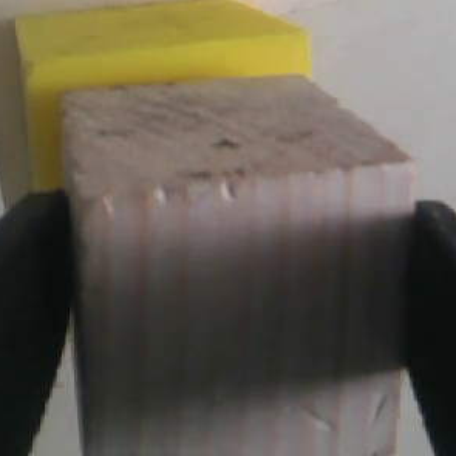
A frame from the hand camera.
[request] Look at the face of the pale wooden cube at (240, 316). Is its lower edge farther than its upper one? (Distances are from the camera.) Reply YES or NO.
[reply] YES
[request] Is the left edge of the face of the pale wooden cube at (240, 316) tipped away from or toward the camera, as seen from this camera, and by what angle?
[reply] 17 degrees toward
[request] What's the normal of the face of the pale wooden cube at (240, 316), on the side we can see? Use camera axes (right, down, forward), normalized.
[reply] (0.24, 0.42, -0.88)
